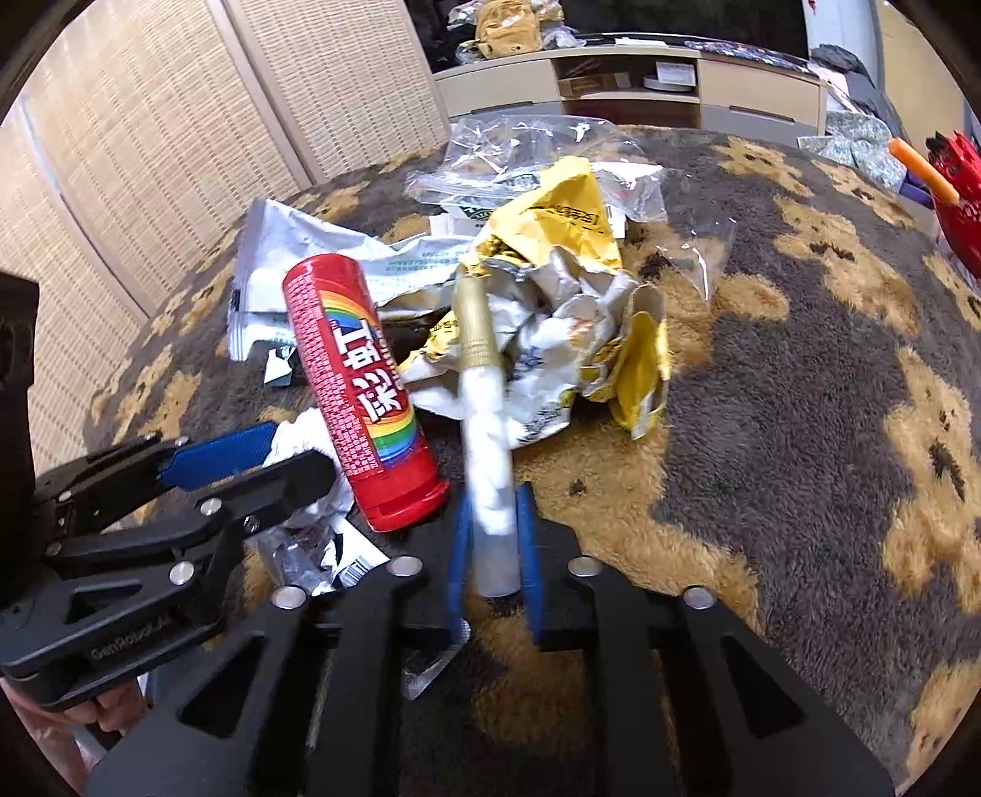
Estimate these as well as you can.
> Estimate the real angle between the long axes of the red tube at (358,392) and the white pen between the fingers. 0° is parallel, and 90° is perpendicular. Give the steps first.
Ends: upper (313,255); lower (415,525)
Axis, lower to upper (right, down, forward): (-0.37, -0.93, -0.06)
Other ends: upper (471,269); lower (500,599)
Other axis, lower to upper: (-0.09, -0.98, 0.17)
Result: 21°
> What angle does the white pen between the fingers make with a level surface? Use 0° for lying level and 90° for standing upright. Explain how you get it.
Ends: lower (500,599); upper (471,269)
Axis, upper to lower (right, down, forward): (0.09, 0.98, -0.17)
Up: (-0.25, -0.57, -0.78)
Result: 27°
